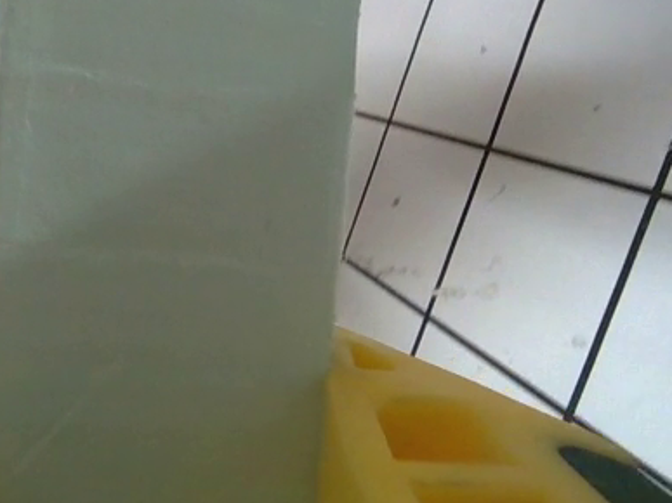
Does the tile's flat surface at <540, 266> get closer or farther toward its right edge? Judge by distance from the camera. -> closer
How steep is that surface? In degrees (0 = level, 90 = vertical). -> 0°
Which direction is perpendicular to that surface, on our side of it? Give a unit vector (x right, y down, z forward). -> [-0.83, -0.21, -0.52]
